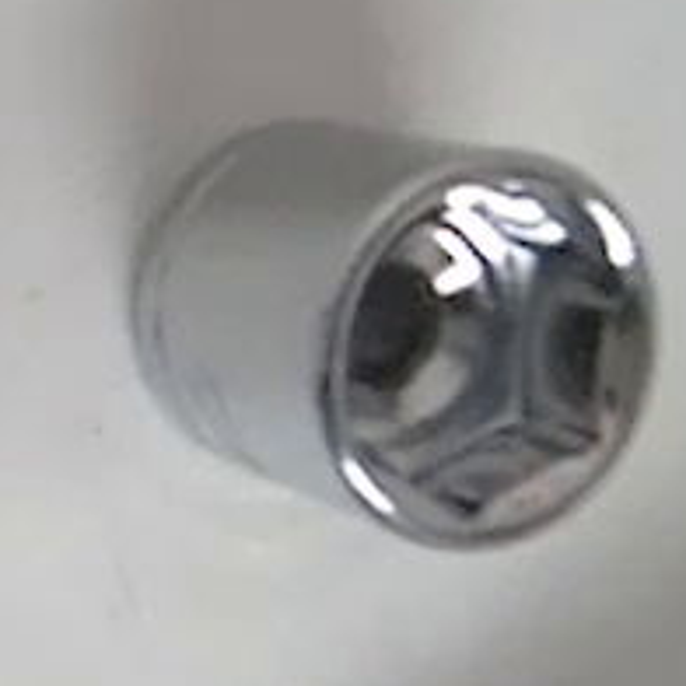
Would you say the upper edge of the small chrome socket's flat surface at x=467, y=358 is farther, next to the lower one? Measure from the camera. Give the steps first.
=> Normal (right, down, forward): [0.41, 0.12, -0.91]
Result: no
